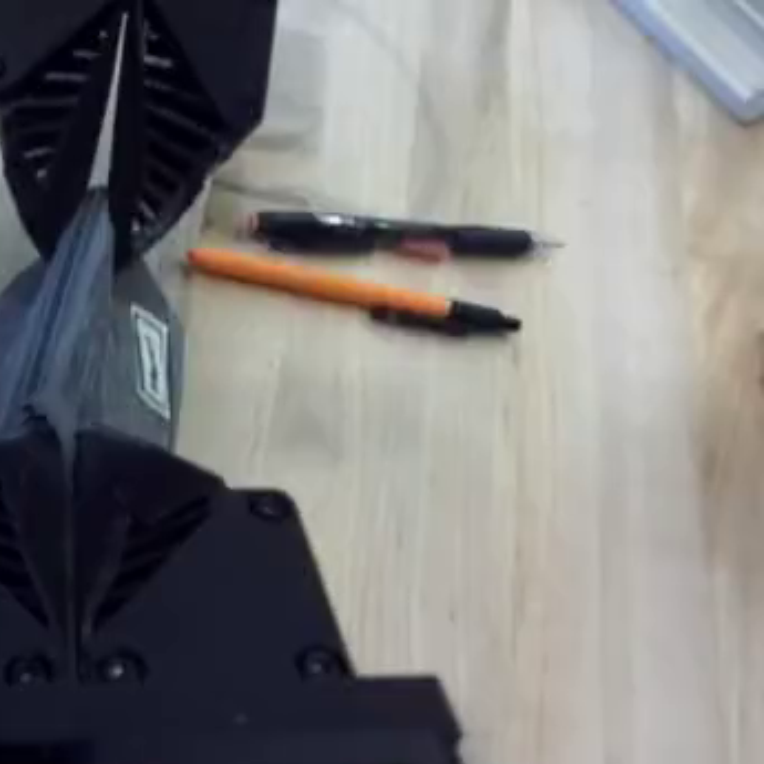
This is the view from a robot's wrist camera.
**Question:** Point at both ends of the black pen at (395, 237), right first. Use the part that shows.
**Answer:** (561, 246) and (248, 229)

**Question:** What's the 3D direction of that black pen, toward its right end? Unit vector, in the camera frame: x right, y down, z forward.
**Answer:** (0.88, 0.03, 0.47)

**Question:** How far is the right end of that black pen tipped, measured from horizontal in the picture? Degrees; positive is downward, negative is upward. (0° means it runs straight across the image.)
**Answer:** 3

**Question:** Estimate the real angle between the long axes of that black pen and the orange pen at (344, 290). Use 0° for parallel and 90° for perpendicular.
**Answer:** 13 deg.

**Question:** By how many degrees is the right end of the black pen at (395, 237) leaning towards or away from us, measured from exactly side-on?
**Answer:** 29 deg away.

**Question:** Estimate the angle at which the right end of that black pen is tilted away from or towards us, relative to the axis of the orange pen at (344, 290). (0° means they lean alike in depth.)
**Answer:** 9 deg away.

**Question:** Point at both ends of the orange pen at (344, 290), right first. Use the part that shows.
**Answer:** (517, 333) and (189, 252)

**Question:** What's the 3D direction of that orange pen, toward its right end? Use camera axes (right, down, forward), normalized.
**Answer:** (0.90, 0.24, 0.36)

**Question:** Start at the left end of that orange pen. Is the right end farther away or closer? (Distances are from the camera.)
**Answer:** Farther away.

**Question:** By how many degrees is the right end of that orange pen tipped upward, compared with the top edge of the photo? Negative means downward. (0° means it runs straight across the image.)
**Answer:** -14

